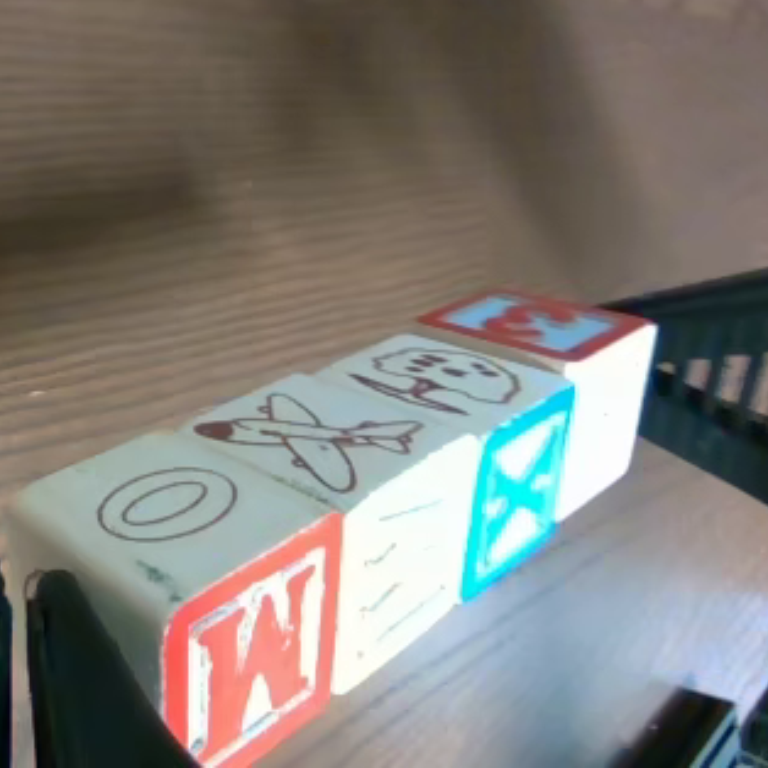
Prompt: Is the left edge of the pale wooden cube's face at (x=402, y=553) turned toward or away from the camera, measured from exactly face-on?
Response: Toward

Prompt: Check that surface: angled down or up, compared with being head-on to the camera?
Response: Down

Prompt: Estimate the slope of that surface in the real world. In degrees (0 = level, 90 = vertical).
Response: 13 degrees

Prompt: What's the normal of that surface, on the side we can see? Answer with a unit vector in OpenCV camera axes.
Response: x=0.83, y=0.26, z=-0.50

